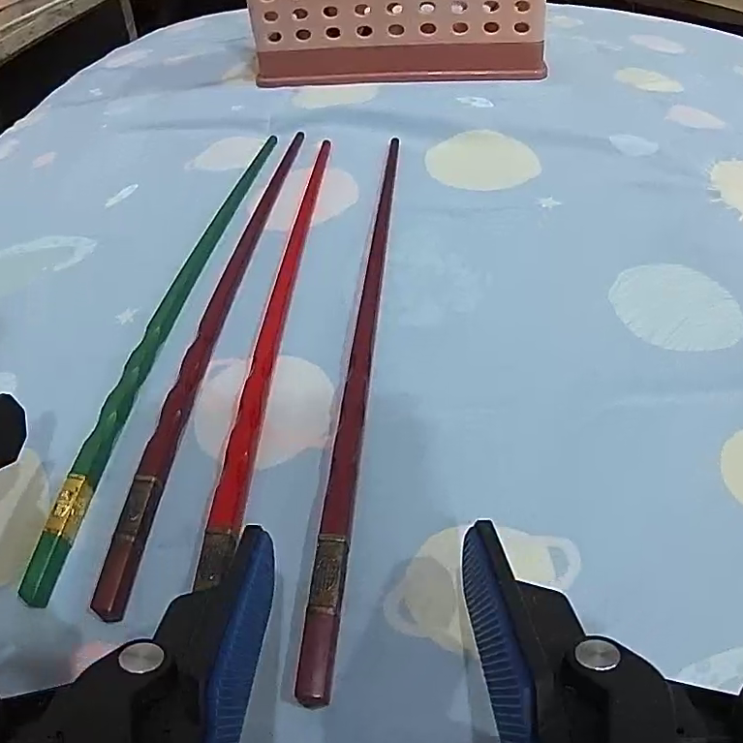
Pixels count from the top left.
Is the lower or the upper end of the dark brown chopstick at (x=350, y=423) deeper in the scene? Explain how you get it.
Ends: lower (x=308, y=708); upper (x=395, y=138)
Axis, upper to lower (right, down, forward): x=-0.10, y=0.74, z=-0.67
Result: Upper
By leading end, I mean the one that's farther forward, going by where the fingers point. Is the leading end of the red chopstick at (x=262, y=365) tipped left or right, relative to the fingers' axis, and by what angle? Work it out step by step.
Ends: upper (x=327, y=140); lower (x=208, y=593)
Axis, lower to upper (right, down, forward): x=0.08, y=-0.74, z=0.67
Fingers: x=0.00, y=-0.22, z=0.98
Result: 5 degrees right
